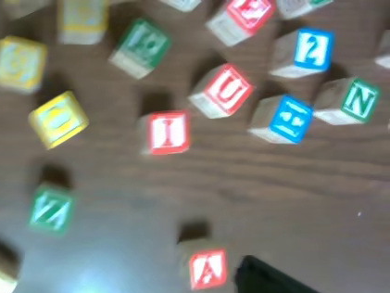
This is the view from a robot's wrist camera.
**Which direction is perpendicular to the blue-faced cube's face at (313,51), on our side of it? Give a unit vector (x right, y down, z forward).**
x=0.40, y=0.03, z=-0.91

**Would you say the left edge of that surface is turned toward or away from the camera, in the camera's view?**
Toward.

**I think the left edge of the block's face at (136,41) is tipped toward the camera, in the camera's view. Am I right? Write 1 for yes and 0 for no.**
1

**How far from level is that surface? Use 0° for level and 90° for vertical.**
2 degrees.

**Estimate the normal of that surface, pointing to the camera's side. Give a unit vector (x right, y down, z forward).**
x=0.42, y=0.08, z=-0.90

